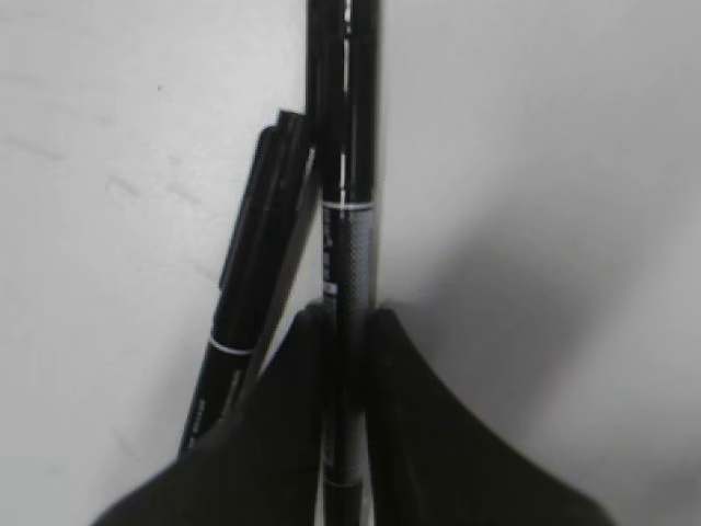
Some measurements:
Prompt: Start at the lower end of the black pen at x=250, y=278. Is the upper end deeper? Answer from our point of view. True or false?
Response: False

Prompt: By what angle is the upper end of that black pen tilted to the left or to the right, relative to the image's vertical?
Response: To the right by 15 degrees

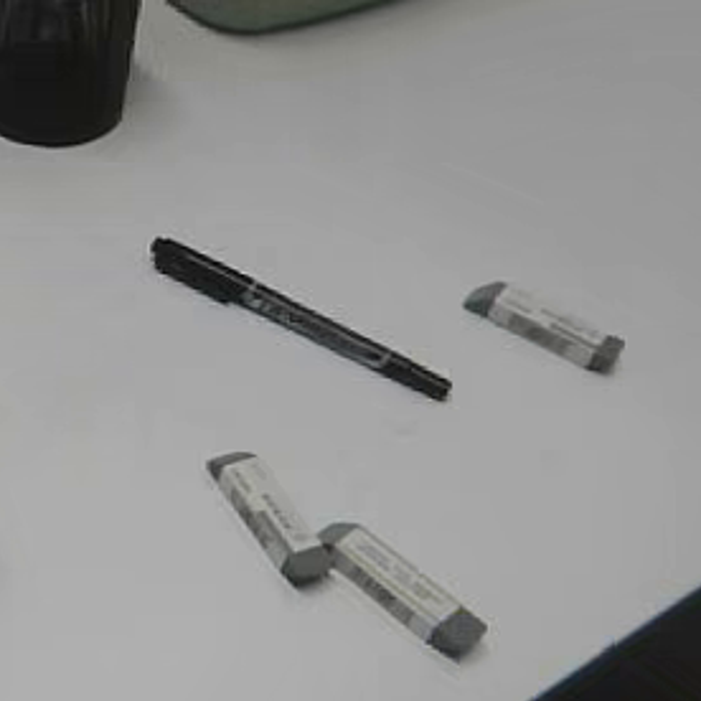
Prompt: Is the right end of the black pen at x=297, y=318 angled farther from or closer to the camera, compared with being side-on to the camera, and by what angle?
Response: Closer to the camera by 11 degrees

